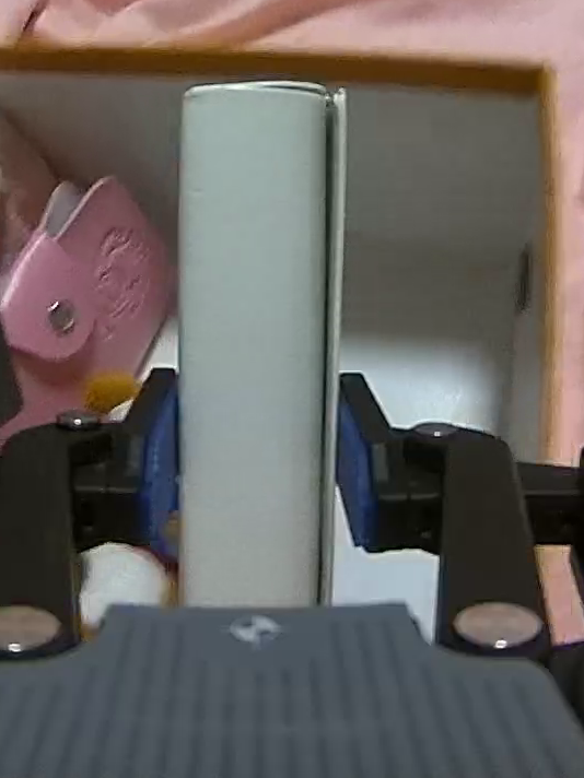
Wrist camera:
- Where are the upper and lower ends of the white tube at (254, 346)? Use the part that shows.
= (255, 83) and (253, 606)
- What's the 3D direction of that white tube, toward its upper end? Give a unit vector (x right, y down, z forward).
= x=0.01, y=-0.98, z=-0.17
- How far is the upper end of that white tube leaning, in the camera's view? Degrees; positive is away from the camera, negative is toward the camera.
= -8
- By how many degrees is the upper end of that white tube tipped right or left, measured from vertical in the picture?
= 0°
